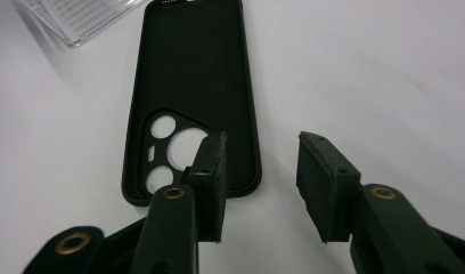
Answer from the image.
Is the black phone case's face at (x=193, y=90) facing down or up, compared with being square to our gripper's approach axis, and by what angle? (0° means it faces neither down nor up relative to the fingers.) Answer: 41° up
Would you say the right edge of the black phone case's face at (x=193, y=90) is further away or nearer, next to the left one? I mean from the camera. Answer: Nearer
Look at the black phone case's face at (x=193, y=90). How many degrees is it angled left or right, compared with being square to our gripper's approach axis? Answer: 12° left
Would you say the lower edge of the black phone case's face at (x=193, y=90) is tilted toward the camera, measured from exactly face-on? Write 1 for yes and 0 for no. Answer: 1
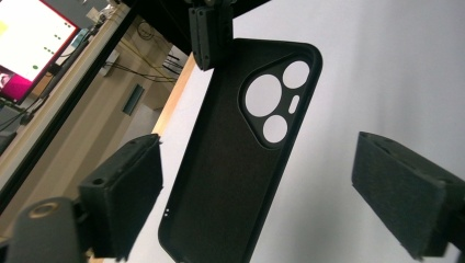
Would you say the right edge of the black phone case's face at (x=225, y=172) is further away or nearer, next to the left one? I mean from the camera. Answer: Nearer
